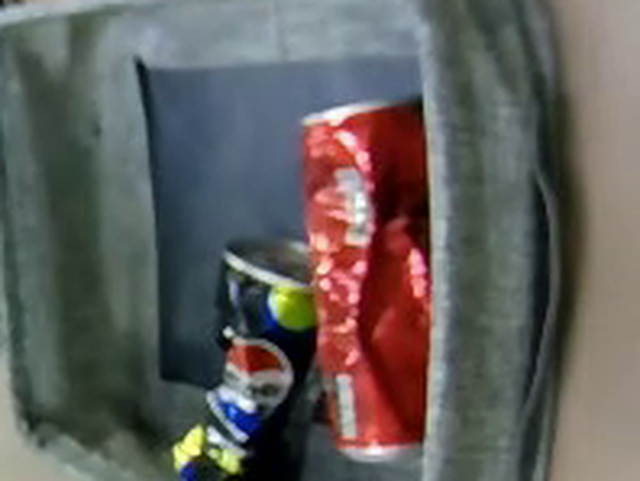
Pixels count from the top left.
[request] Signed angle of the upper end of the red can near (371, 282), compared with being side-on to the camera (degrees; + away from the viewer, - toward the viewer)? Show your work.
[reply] Ends: upper (358, 105); lower (374, 460)
Axis, lower to upper (right, down, forward): x=-0.05, y=-1.00, z=0.01
Result: -2
